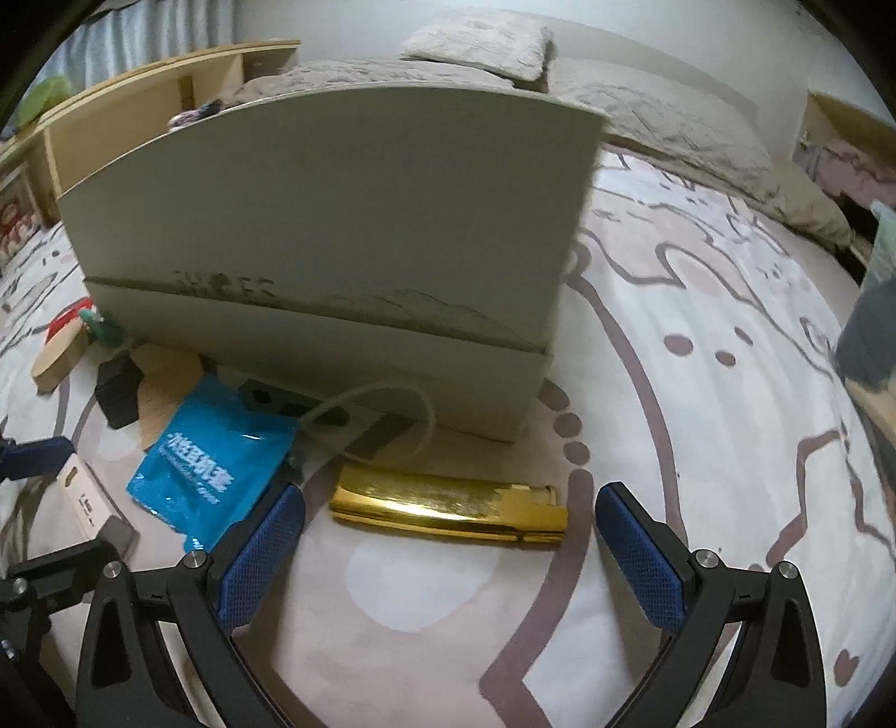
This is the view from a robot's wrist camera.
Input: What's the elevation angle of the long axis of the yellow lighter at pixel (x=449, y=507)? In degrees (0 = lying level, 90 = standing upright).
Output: 1°
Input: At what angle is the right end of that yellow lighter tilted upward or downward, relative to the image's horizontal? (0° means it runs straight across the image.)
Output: down by 7°
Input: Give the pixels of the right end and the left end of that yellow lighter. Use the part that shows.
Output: (x=567, y=517) and (x=332, y=488)
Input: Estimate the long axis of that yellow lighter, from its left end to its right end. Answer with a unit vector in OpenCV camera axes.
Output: [0.99, 0.12, -0.03]
